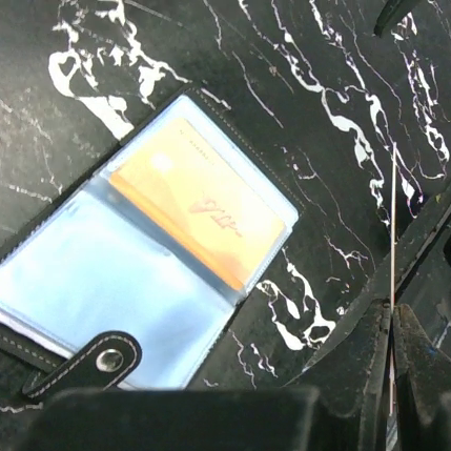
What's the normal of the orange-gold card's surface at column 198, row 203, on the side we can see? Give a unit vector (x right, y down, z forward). x=0.48, y=-0.15, z=-0.87
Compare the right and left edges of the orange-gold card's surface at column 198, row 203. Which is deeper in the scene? The right edge
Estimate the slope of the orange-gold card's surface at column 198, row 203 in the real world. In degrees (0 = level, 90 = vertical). 1 degree
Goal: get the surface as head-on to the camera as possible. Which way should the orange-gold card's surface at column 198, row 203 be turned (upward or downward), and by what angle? Turn it downward by 12 degrees
